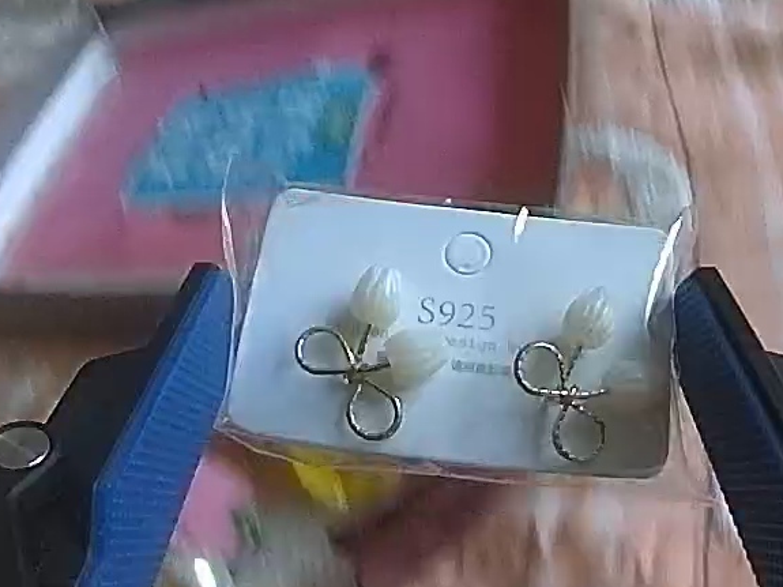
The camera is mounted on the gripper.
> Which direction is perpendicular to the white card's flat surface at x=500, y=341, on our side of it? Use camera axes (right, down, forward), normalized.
[-0.17, -0.16, -0.97]
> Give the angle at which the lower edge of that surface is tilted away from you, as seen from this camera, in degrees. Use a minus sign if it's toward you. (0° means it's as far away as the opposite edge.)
-6
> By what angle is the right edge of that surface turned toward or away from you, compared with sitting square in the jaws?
Toward by 6°.
